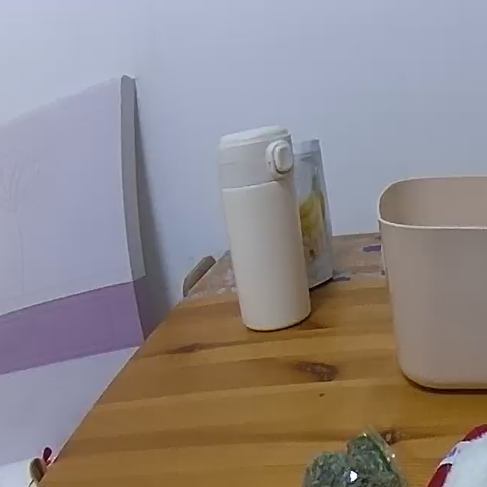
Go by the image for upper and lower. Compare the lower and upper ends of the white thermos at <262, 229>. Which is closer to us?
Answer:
the upper end
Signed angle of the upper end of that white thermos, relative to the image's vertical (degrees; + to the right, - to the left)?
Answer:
-6
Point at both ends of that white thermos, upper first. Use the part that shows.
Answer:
<254, 129> and <274, 330>
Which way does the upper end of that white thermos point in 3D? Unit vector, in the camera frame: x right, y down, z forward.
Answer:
[-0.14, -0.95, -0.28]
